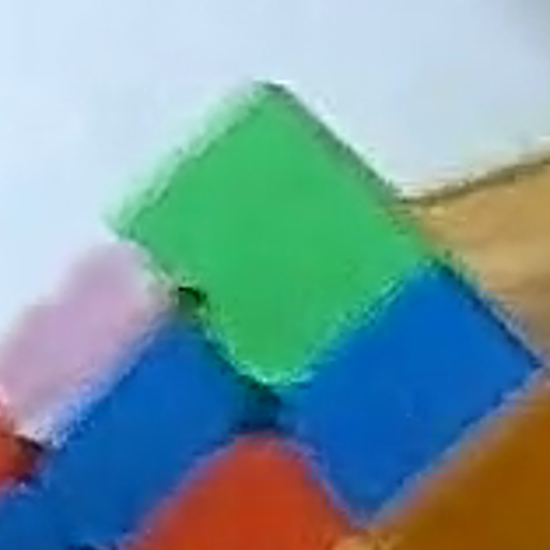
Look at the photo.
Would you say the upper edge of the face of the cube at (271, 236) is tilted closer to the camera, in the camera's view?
no
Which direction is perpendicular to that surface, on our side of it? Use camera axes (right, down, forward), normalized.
x=-0.59, y=-0.53, z=-0.61
